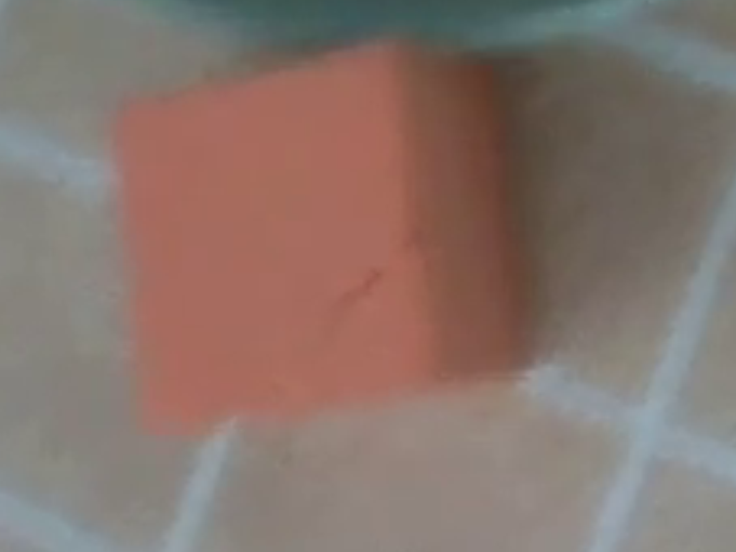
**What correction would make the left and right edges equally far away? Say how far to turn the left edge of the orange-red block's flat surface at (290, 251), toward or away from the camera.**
turn it toward the camera by 21°

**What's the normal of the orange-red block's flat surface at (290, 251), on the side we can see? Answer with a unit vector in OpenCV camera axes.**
(-0.33, 0.03, -0.94)

